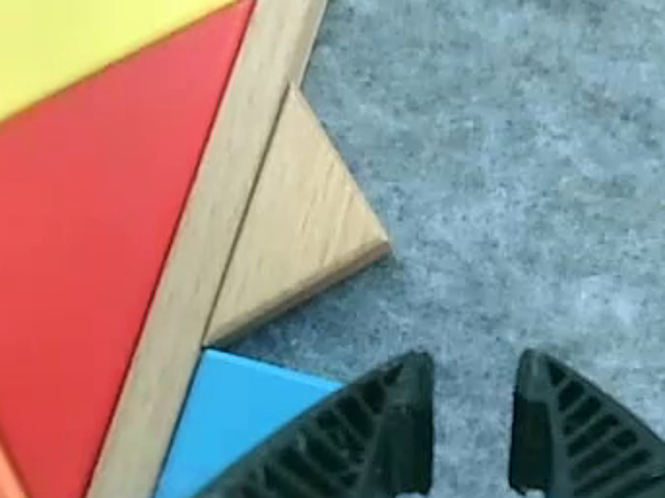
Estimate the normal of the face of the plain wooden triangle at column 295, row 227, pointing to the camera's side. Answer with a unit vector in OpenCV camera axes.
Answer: (-0.18, -0.24, -0.95)
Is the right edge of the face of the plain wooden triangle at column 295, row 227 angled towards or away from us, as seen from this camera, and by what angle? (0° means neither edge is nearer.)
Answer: towards by 13 deg
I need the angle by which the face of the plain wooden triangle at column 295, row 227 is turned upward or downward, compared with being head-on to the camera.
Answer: up by 16 deg
